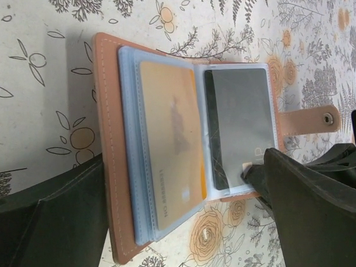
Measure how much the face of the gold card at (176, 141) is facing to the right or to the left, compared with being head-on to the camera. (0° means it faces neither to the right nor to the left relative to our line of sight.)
right by 55 deg
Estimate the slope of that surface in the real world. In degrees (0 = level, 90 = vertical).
14 deg
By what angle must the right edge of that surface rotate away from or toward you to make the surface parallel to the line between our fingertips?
turn it toward me by 60 deg
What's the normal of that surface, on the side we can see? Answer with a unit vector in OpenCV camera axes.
[0.82, -0.07, -0.56]
